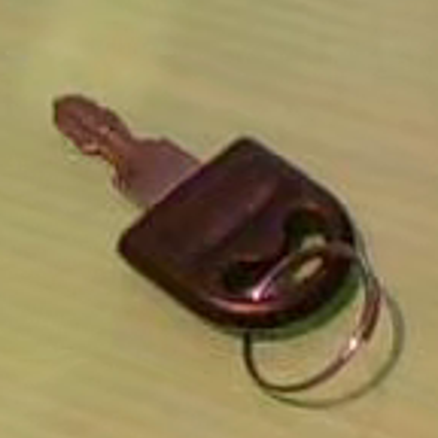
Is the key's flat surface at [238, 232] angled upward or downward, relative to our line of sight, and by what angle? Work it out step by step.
Normal (right, down, forward): x=-0.14, y=-0.58, z=-0.80
Result: Up by 35°.
